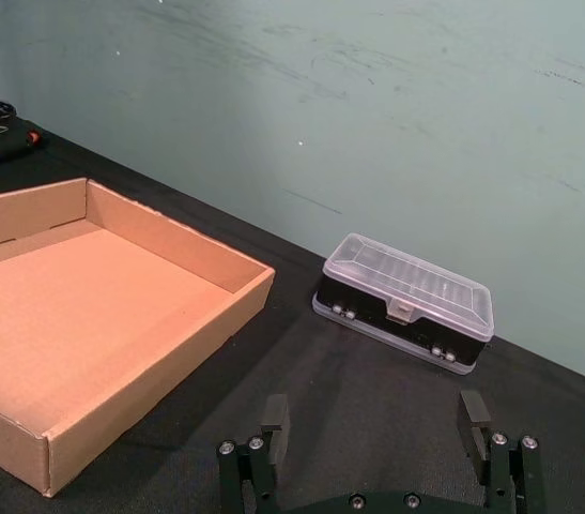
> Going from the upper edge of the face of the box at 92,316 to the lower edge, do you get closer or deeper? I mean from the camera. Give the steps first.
Normal (right, down, forward): (0.26, -0.85, -0.46)
Result: Closer
